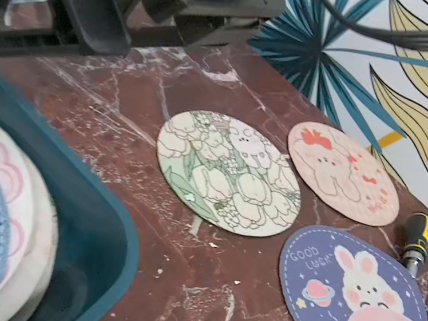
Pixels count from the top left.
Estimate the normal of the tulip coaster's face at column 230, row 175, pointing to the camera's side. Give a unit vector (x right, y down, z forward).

(0.42, -0.68, -0.60)

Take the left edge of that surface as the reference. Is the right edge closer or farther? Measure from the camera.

farther

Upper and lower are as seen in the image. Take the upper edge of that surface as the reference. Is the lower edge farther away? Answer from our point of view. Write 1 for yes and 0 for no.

0

